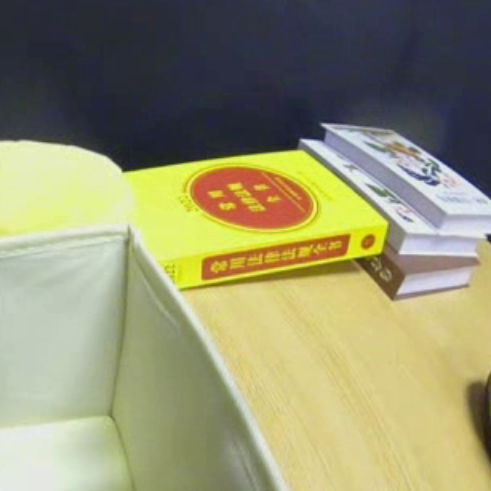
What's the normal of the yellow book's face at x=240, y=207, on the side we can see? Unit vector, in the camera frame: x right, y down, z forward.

x=0.12, y=-0.79, z=-0.60

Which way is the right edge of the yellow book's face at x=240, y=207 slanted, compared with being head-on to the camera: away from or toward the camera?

away

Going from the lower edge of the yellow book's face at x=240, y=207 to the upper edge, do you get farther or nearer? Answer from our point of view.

farther

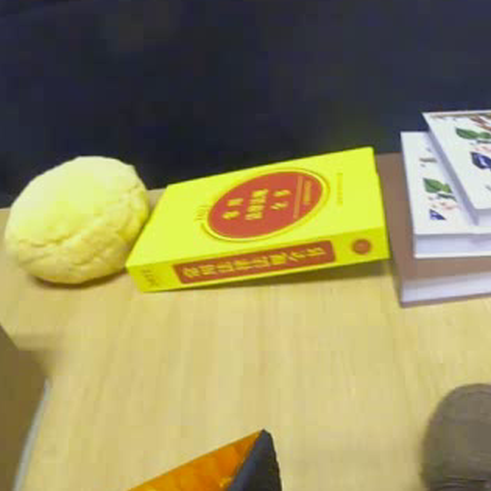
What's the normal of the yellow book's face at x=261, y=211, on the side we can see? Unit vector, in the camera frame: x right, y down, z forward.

x=-0.30, y=-0.75, z=-0.59

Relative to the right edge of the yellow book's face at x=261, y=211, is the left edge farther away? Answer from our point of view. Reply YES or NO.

YES

